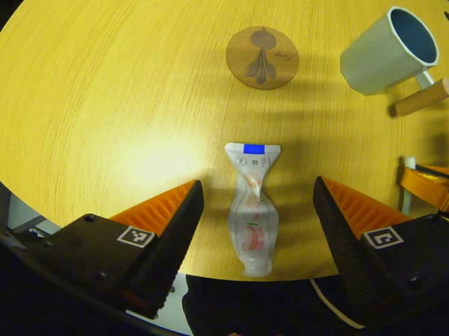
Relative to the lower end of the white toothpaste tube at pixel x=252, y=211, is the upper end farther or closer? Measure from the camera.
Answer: Closer
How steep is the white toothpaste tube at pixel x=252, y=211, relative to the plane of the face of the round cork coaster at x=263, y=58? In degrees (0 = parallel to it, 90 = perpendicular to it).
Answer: 3 degrees
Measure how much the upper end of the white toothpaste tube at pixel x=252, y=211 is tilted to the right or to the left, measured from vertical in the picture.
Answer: 3 degrees to the left
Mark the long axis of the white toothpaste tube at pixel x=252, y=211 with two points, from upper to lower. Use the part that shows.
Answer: x=249, y=143 and x=256, y=276
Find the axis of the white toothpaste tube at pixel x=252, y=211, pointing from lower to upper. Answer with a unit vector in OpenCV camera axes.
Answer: x=-0.02, y=-1.00, z=-0.10
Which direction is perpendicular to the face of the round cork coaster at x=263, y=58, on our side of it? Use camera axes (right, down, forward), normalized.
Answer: x=0.06, y=0.04, z=-1.00
